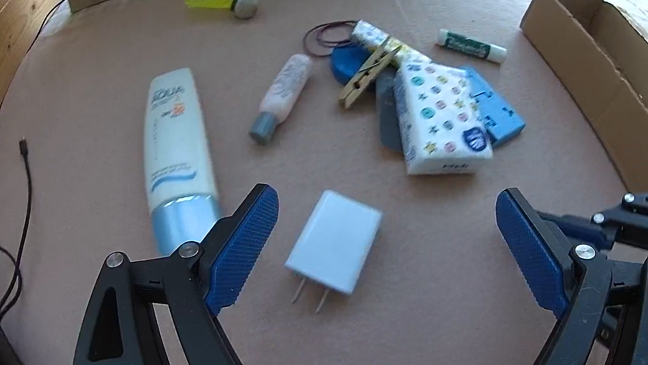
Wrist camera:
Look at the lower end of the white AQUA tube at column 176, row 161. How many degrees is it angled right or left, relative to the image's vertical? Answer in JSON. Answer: {"direction": "right", "degrees": 5}
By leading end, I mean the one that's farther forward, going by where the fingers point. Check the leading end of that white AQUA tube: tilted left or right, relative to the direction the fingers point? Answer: left
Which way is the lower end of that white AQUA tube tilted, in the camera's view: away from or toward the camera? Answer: toward
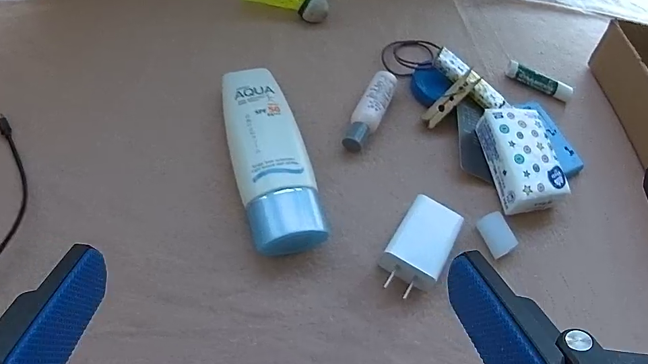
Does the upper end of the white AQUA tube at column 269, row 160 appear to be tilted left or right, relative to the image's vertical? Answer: left
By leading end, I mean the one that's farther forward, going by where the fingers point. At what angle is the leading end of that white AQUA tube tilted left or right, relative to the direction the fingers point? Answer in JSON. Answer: {"direction": "left", "degrees": 14}
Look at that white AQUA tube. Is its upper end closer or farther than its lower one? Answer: farther
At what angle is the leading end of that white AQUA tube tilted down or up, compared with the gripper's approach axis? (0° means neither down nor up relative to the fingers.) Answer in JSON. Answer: {"direction": "up", "degrees": 35}
